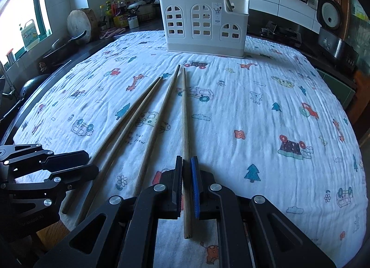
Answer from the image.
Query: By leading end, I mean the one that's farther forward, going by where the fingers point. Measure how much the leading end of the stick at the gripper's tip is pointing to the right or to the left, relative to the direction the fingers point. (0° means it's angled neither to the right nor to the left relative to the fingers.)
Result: left by 1 degree
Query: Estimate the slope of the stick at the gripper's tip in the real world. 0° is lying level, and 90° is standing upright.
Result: 1 degree
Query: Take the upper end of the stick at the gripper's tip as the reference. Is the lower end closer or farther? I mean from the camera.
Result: closer
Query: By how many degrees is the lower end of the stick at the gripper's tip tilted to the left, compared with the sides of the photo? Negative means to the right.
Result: -2
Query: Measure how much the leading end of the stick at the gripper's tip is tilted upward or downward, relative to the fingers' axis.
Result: up by 36 degrees
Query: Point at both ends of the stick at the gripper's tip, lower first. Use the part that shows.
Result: 188,238 and 183,67
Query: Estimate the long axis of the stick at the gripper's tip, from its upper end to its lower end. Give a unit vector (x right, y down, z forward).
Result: x=0.02, y=0.81, z=-0.58
